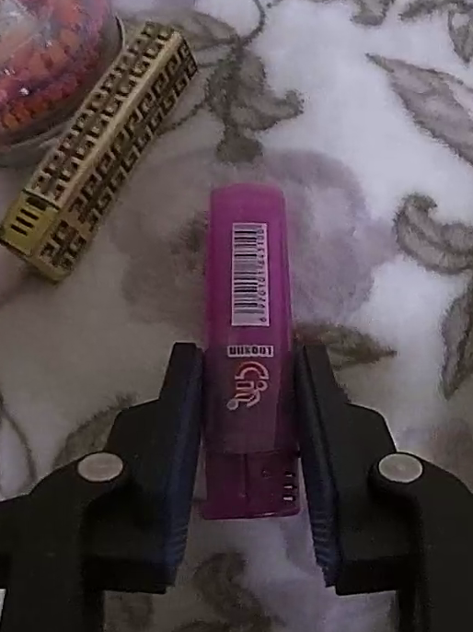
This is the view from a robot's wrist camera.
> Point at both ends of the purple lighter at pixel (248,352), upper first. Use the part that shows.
(250,184) and (246,519)
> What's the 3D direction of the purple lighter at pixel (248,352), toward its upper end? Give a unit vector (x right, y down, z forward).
x=0.02, y=-0.94, z=0.35
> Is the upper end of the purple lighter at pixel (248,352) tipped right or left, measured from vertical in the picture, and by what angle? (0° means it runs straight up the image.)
right by 1 degree
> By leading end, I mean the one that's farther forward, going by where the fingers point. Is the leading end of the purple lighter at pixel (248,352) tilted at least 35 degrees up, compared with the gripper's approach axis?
yes
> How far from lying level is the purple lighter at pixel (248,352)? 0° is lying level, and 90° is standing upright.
5 degrees
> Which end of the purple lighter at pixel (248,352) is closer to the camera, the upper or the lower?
lower
